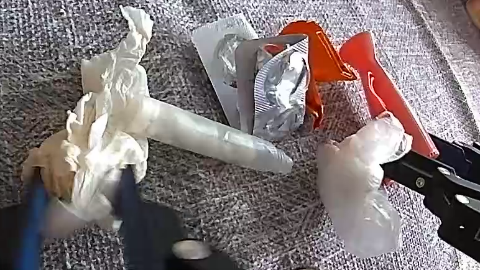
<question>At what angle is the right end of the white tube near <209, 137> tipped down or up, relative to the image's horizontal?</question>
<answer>down by 20°</answer>
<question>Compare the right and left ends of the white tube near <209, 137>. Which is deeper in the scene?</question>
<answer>right</answer>
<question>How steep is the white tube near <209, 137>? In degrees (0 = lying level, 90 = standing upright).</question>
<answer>13°</answer>
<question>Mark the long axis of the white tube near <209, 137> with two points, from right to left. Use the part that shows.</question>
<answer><292, 166> and <126, 107></answer>
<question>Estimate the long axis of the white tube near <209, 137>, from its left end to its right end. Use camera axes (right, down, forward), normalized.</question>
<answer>(0.74, 0.28, 0.61)</answer>
